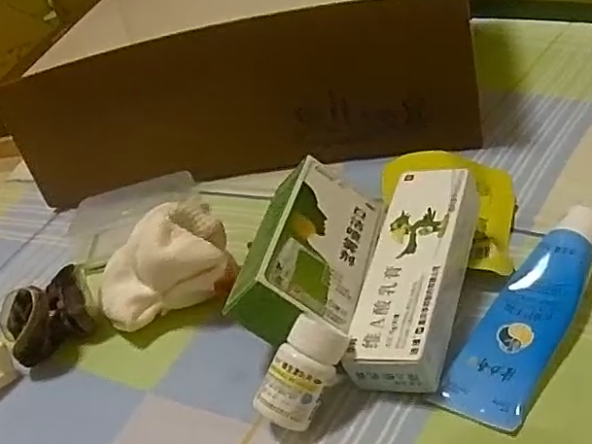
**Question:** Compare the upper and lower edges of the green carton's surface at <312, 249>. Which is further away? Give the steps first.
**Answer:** Normal (right, down, forward): (0.55, -0.60, -0.58)
Result: the upper edge

